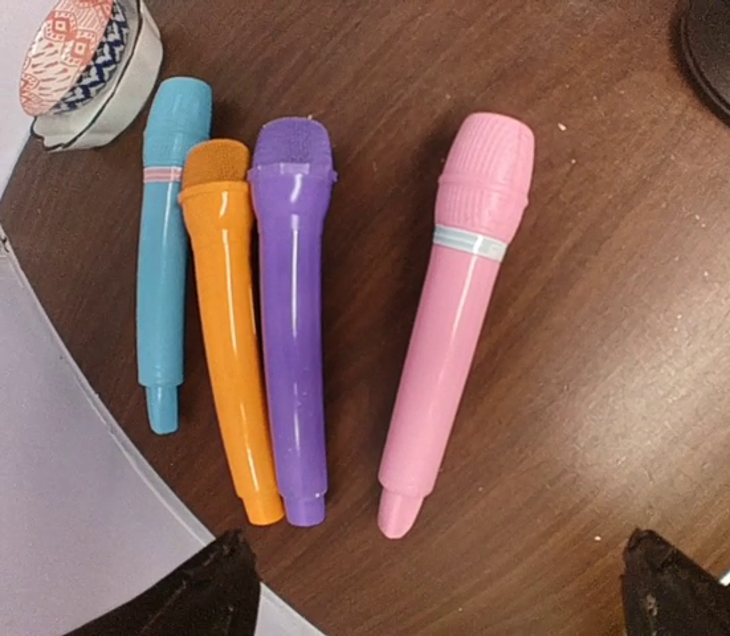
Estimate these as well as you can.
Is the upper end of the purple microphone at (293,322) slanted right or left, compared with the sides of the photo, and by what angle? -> Left by 2°
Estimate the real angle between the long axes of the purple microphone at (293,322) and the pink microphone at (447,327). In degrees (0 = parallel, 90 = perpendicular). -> 13°
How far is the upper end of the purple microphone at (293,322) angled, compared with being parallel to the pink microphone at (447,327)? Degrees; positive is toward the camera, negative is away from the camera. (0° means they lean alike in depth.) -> -5
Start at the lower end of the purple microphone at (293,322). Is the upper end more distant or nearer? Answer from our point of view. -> Nearer
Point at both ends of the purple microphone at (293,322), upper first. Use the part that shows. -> (296,118) and (309,526)
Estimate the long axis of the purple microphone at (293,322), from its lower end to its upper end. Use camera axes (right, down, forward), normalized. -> (0.00, -0.99, -0.16)
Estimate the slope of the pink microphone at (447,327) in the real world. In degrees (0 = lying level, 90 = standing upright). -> 5°
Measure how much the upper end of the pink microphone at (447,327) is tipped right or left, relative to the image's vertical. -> Right by 15°
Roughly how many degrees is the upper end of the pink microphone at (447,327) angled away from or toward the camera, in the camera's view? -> Toward by 14°
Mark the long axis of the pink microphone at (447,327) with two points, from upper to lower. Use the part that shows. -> (503,116) and (390,537)
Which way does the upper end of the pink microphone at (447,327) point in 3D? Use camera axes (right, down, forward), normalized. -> (0.22, -0.95, -0.21)
